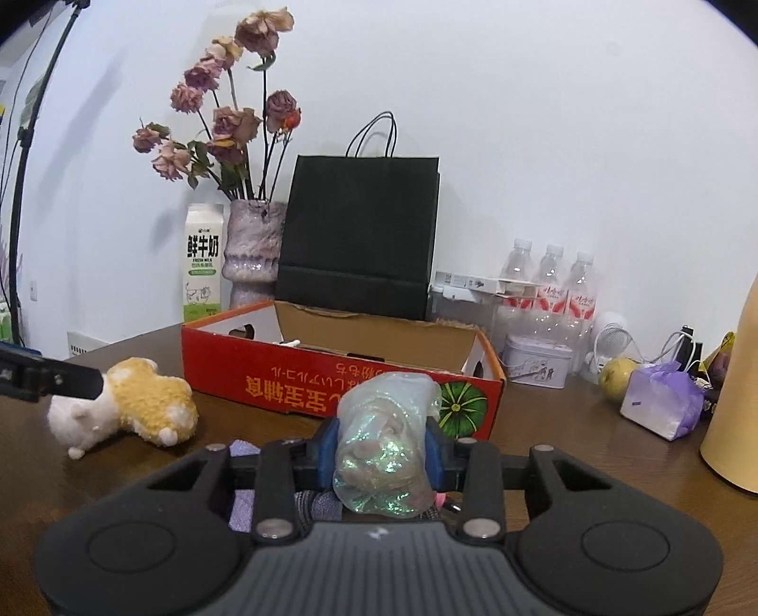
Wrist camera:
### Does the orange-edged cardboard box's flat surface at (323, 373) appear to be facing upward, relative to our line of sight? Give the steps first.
Normal (right, down, forward): x=-0.18, y=0.18, z=-0.97
Result: No

